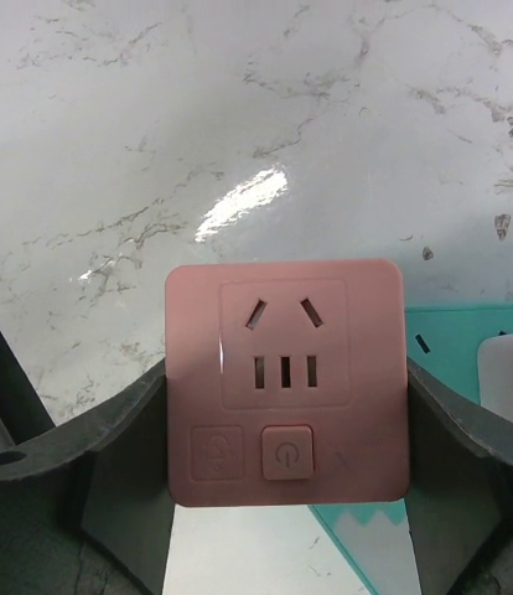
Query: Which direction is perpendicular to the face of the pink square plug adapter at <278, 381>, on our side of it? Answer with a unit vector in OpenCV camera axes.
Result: [-0.08, -0.03, -1.00]
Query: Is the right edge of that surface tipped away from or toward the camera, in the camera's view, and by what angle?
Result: 2 deg toward the camera
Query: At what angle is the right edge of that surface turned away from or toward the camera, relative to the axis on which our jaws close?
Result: 0 deg
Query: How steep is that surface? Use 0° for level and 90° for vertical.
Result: 8 deg
